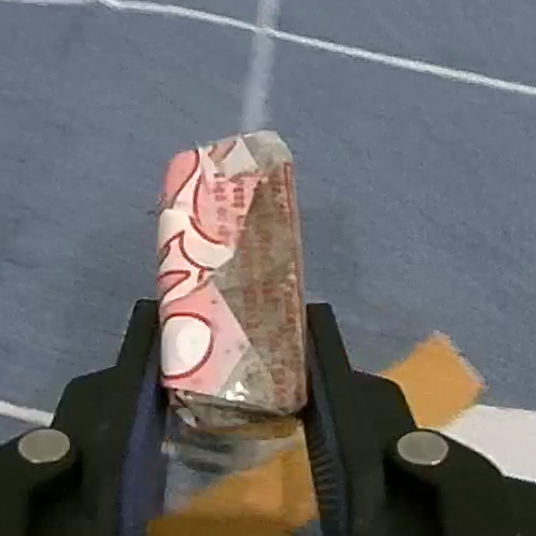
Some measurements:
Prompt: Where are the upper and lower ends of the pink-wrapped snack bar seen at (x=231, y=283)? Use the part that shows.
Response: (x=223, y=131) and (x=239, y=434)

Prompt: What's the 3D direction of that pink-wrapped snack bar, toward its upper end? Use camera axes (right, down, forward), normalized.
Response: x=-0.07, y=-0.91, z=0.41

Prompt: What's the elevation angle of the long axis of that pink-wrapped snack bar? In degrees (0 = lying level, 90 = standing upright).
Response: 1 degree

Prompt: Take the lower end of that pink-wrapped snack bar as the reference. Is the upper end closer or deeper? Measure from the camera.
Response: Deeper

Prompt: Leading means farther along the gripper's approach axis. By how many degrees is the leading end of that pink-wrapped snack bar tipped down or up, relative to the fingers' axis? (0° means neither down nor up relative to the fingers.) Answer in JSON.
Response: {"direction": "up", "degrees": 40}

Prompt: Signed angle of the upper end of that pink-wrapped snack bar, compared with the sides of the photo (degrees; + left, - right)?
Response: 3

